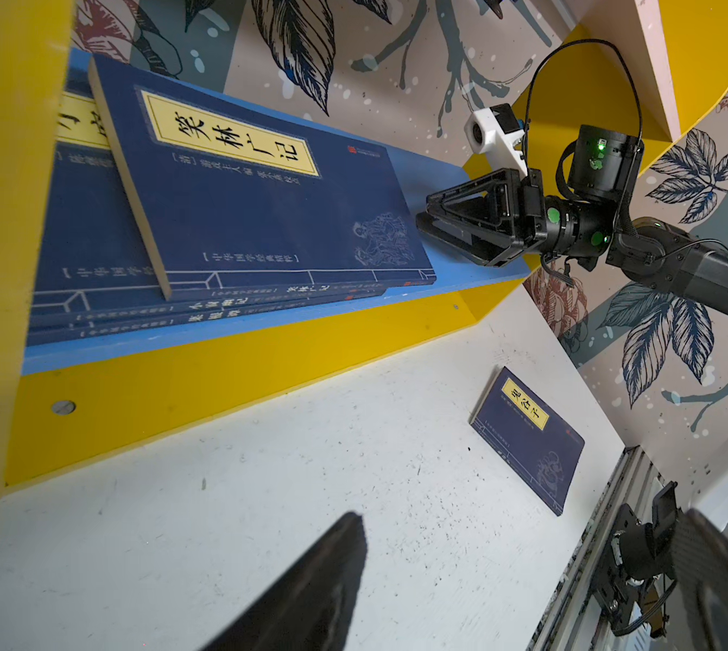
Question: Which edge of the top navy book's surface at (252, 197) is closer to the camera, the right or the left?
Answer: The left edge.

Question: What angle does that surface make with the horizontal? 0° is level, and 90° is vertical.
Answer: 10 degrees.

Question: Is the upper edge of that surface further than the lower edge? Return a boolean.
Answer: True

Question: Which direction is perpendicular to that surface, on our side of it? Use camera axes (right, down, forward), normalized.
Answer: [0.52, -0.40, -0.75]

